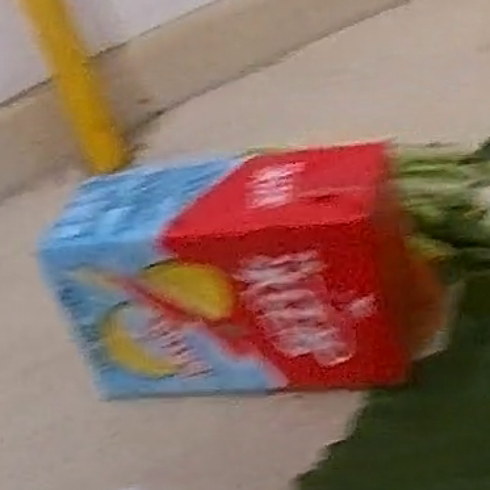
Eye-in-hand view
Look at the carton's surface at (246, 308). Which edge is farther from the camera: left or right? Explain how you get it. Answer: Normal (right, down, forward): x=-0.26, y=0.58, z=-0.78
Result: Left
